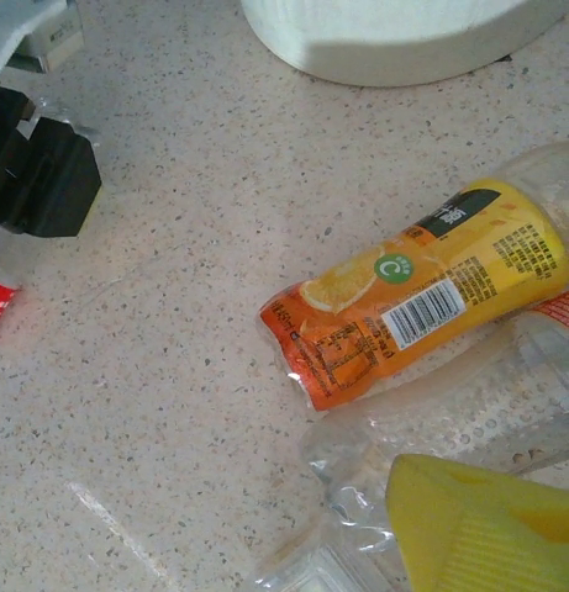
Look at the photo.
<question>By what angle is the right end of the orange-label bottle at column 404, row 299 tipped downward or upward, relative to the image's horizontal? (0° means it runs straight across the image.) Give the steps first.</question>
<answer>Ends: right column 545, row 215; left column 287, row 367
Result: up by 31°</answer>
